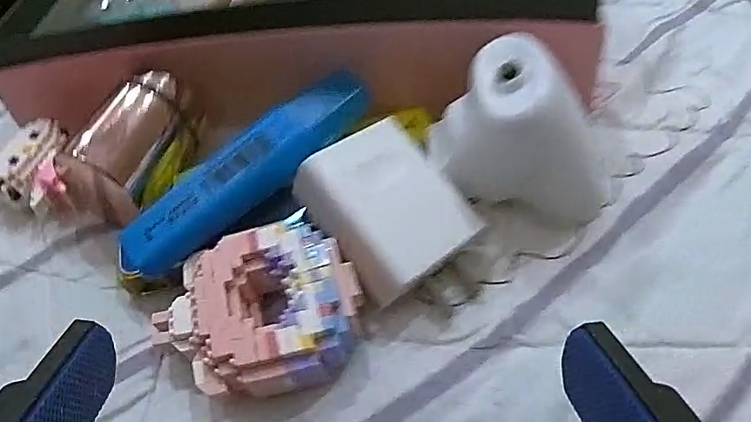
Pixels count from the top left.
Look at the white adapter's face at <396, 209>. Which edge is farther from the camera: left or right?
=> right
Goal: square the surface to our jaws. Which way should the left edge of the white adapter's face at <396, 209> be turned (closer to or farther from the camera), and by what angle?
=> turn it farther from the camera by 10°
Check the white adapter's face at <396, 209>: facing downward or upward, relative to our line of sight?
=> up
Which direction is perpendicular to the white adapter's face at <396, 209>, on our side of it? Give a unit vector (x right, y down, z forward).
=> x=0.25, y=-0.45, z=-0.86
